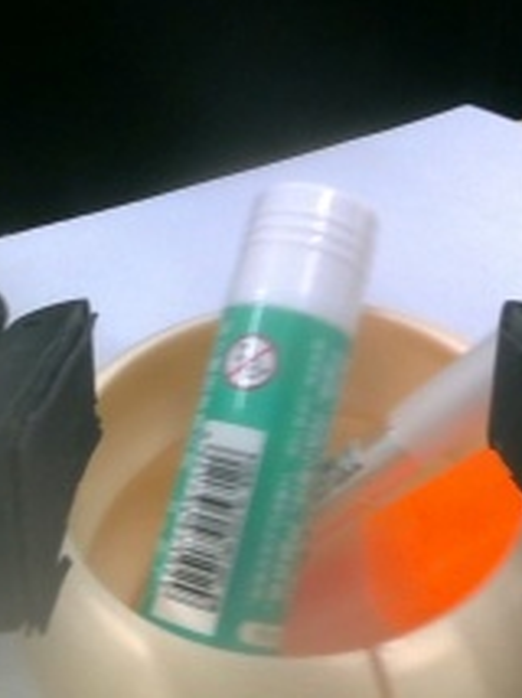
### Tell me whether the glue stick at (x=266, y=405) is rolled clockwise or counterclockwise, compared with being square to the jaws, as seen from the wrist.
Clockwise.

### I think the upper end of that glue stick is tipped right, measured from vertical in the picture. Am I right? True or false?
True.

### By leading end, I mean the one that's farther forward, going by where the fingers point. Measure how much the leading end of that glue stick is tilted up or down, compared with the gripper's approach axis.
Up by 52°.

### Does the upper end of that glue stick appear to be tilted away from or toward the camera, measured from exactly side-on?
Away from the camera.

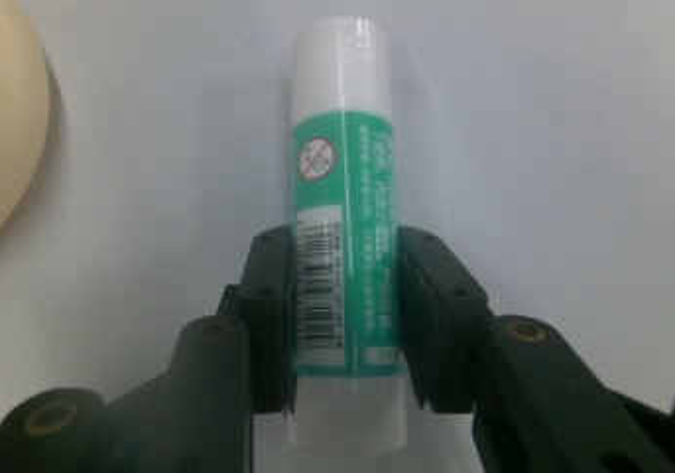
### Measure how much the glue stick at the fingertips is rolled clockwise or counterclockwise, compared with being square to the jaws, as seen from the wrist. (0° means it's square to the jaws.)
0°.

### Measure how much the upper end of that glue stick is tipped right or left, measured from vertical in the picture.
Left by 1°.

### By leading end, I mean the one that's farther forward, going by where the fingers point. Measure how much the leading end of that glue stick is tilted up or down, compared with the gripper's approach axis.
Up by 57°.

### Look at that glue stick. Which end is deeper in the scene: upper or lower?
The upper end.

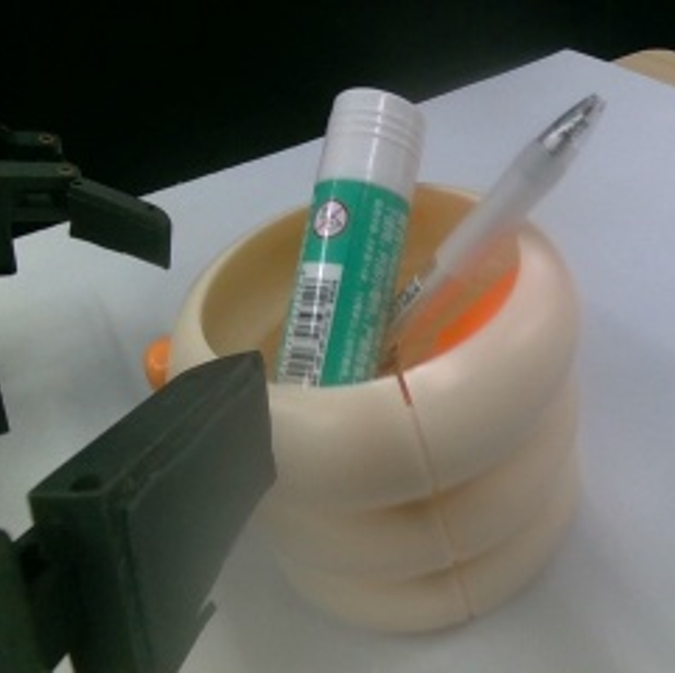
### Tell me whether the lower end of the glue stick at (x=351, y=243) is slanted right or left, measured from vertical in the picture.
Left.

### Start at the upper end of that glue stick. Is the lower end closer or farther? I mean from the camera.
Closer.

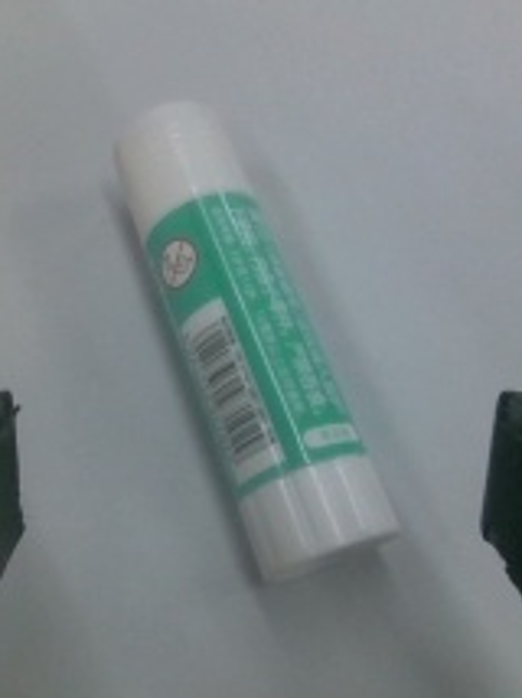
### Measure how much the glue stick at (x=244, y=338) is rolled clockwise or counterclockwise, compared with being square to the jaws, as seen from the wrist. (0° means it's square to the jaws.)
Counterclockwise by 22°.

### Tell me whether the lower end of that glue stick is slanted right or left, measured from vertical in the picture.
Right.

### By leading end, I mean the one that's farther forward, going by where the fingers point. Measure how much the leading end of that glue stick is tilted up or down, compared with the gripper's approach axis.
Up by 50°.

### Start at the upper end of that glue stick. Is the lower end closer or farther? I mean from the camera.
Closer.

